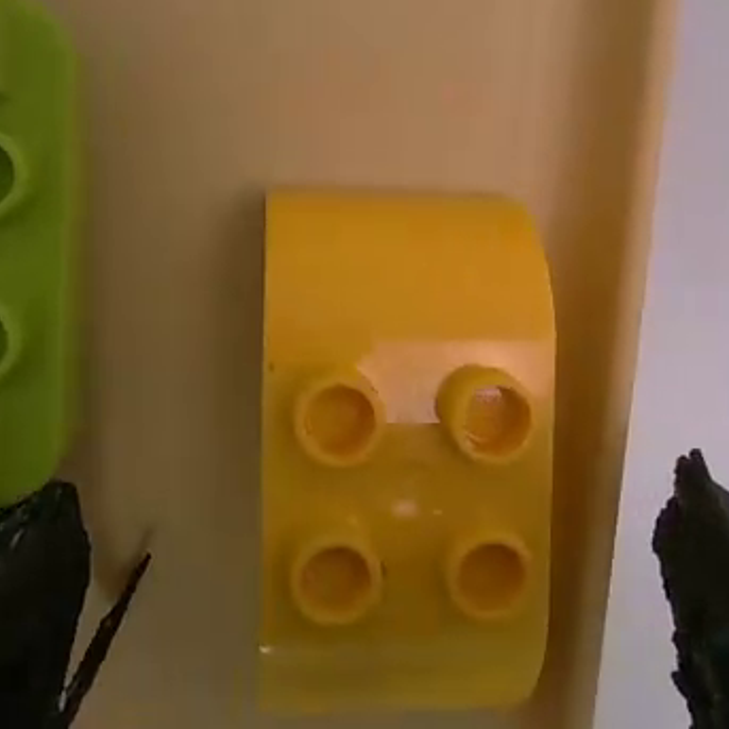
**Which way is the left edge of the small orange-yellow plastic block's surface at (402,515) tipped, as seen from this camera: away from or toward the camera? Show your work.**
Normal (right, down, forward): [0.13, 0.18, -0.98]
Result: Toward.

